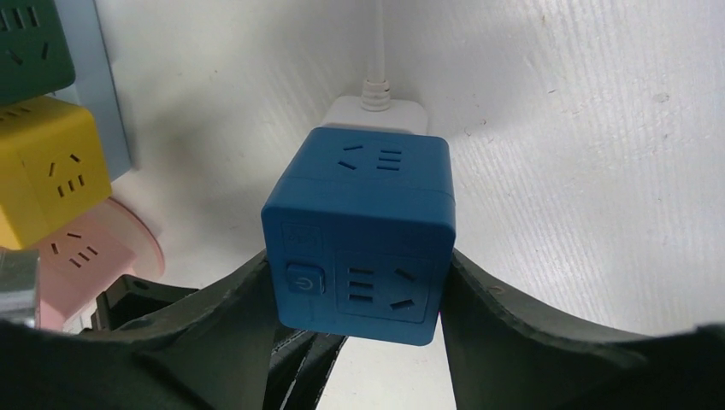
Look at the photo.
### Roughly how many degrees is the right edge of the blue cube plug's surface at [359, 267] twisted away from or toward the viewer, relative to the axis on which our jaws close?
8° toward.

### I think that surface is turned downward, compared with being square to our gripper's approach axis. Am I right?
No.

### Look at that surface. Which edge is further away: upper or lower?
Lower.

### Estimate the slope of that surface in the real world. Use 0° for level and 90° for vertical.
6°.

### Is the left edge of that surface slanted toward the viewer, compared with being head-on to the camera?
No.

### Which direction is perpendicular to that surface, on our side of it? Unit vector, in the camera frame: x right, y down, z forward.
(-0.13, 0.53, -0.84)

